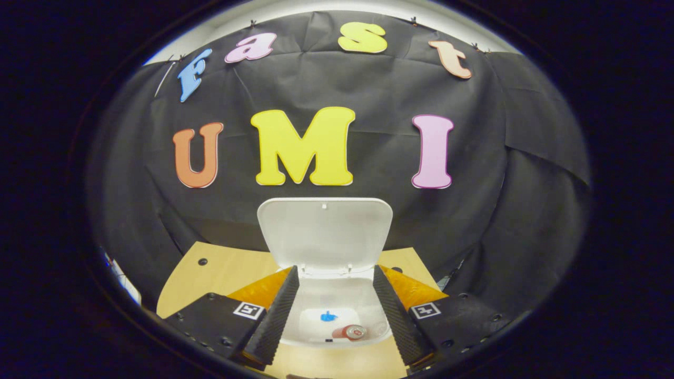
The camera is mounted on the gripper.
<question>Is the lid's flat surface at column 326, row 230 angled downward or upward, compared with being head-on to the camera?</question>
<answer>Downward</answer>
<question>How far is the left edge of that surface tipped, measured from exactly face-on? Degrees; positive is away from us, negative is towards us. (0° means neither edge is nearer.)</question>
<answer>-1</answer>
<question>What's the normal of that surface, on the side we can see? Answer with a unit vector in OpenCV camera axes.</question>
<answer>x=0.07, y=0.36, z=-0.93</answer>
